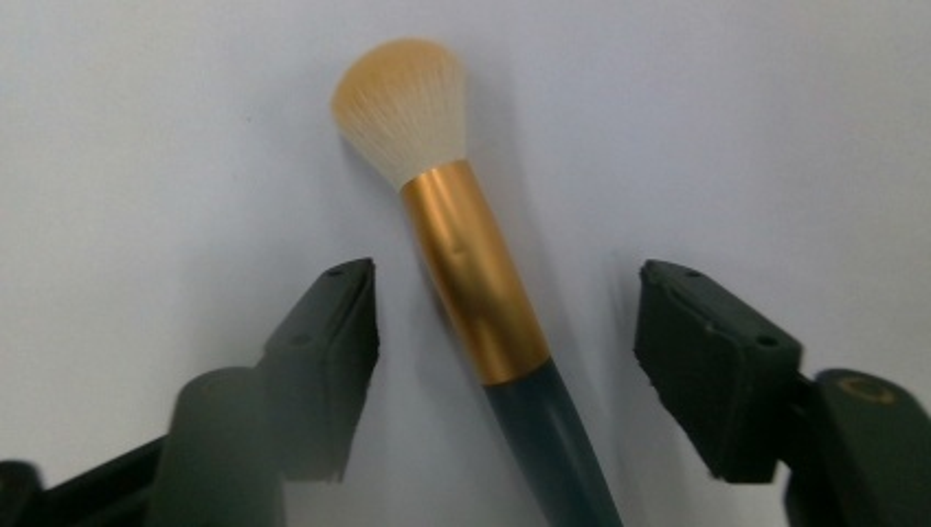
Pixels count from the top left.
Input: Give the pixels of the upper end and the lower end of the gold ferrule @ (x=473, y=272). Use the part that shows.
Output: (x=432, y=168) and (x=515, y=378)
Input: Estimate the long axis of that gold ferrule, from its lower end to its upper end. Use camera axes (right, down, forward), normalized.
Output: x=-0.36, y=-0.93, z=-0.07
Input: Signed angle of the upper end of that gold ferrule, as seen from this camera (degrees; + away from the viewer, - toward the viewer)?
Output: -6
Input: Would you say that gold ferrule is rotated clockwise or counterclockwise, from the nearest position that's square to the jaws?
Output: CCW
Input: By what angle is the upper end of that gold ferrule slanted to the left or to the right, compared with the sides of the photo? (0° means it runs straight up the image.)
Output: Left by 21°
